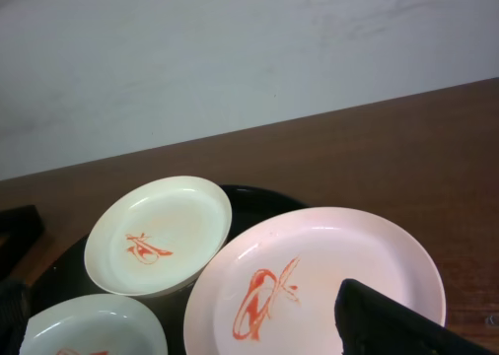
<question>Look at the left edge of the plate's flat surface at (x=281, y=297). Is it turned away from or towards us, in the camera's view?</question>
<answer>away from us</answer>
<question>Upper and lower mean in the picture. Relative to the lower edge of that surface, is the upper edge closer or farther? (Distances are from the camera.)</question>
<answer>farther</answer>
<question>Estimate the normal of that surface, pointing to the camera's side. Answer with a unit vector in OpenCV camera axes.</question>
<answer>[-0.35, -0.77, -0.53]</answer>
